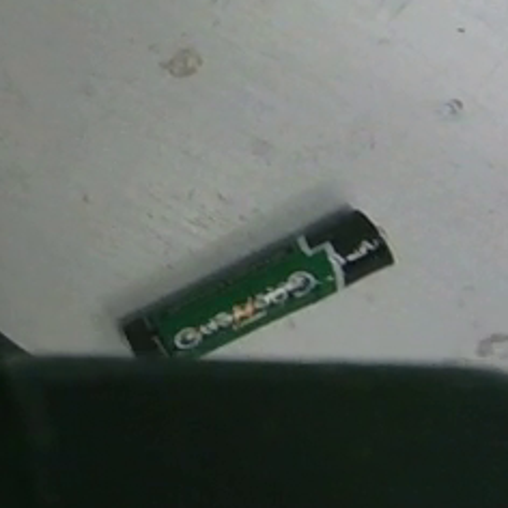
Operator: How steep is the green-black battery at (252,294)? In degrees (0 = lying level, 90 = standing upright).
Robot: 1 degree
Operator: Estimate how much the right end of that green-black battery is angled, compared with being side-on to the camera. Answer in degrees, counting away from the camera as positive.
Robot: 3
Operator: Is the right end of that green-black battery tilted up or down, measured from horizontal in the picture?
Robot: Up
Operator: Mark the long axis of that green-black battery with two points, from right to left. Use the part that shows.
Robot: (381,232) and (132,351)
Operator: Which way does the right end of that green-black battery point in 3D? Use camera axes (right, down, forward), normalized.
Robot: [0.87, -0.48, 0.07]
